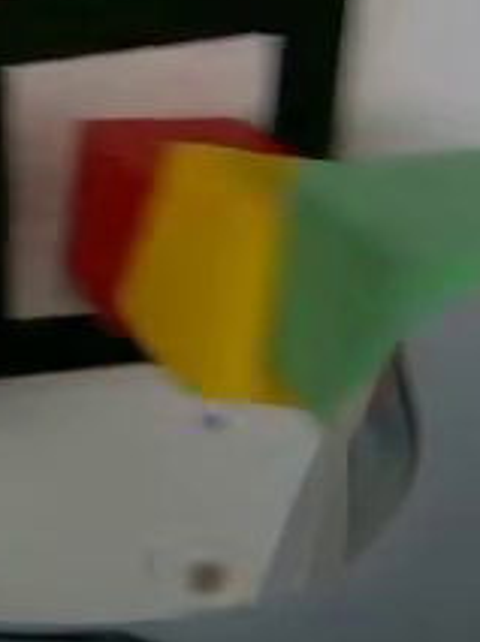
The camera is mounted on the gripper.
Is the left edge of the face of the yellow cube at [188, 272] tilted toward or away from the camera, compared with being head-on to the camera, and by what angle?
Away from the camera by 63 degrees.
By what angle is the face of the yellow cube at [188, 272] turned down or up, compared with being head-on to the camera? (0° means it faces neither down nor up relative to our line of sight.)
Up by 1 degree.
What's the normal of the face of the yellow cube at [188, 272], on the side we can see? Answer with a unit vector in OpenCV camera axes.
(-0.87, 0.00, -0.48)
